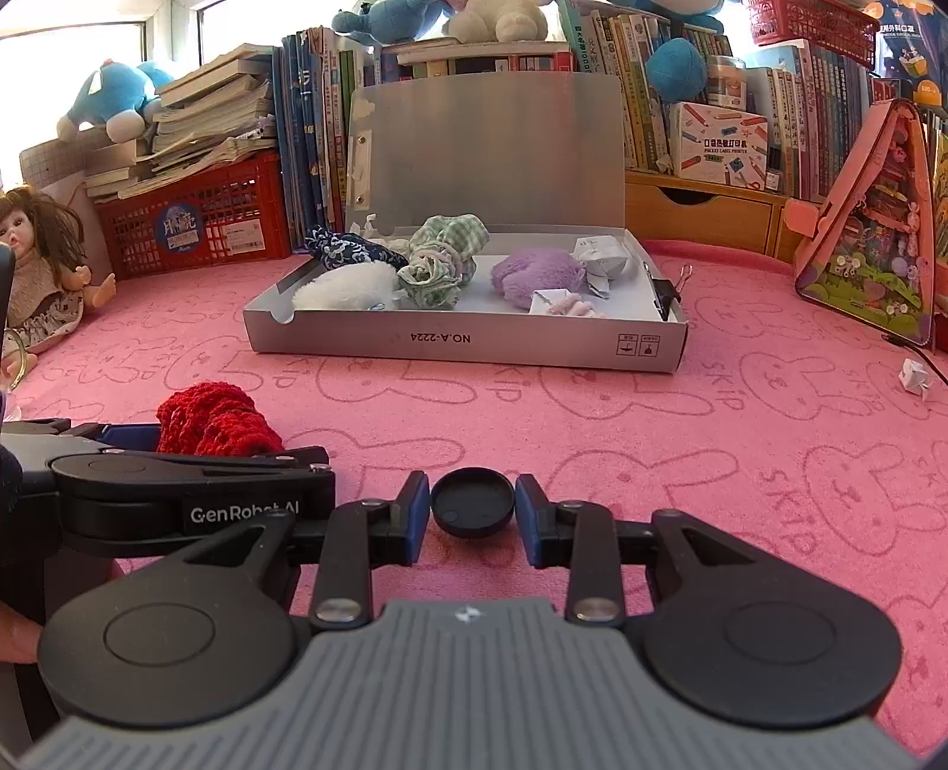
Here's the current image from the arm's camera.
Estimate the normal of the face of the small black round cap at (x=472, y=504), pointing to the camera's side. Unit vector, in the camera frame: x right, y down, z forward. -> [-0.06, -0.26, -0.96]
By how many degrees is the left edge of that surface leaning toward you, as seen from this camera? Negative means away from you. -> -4
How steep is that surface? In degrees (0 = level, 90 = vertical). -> 41 degrees
